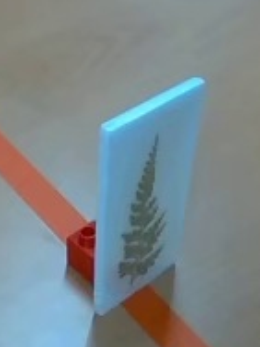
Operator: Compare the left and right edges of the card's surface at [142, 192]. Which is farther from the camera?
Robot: Right.
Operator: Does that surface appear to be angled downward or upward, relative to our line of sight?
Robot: Down.
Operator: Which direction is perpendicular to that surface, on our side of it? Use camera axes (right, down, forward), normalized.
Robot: (0.70, 0.48, -0.53)
